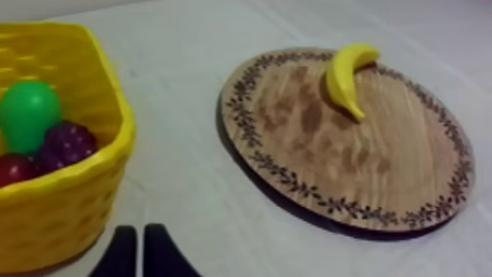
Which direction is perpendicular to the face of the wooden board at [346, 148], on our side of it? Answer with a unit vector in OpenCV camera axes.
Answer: x=0.09, y=-0.77, z=-0.64
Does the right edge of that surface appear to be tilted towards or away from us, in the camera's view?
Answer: away
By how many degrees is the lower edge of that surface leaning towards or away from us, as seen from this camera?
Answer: 51° towards
